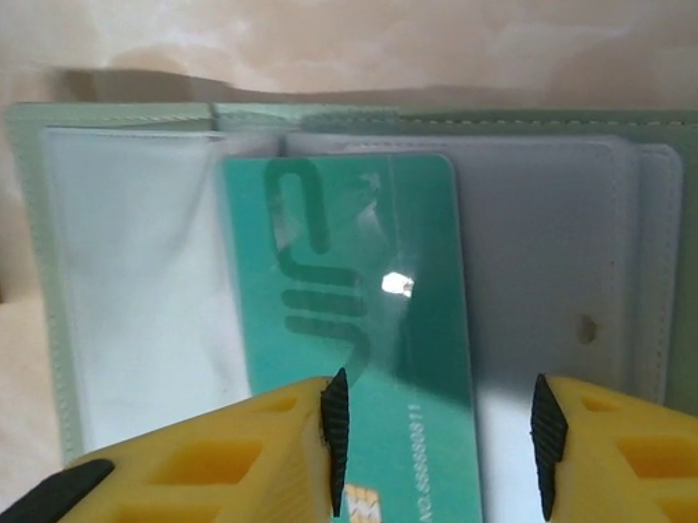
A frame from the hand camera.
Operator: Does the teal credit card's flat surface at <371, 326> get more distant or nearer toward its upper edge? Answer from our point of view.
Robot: nearer
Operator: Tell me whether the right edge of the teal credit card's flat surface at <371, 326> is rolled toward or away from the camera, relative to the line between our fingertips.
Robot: toward
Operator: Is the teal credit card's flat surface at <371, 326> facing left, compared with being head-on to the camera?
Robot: yes
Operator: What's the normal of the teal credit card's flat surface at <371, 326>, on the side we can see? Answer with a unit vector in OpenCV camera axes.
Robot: x=-0.48, y=0.31, z=-0.82
